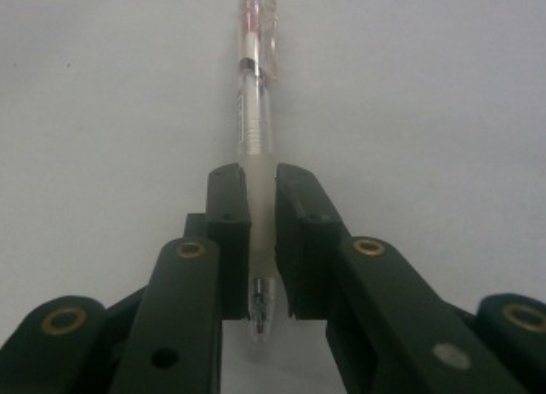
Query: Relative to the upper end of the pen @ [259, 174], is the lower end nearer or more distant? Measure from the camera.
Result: nearer
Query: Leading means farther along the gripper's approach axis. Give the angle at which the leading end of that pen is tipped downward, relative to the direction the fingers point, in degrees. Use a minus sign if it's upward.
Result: -51
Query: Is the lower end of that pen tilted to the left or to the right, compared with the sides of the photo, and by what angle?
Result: right by 2°
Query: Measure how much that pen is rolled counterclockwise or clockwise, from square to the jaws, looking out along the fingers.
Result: CCW by 1°
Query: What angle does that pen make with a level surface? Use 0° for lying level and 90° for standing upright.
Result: 4°
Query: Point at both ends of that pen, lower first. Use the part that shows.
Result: [265, 340] and [253, 0]
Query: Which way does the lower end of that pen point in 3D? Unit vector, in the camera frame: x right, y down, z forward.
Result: [0.05, 0.93, -0.37]
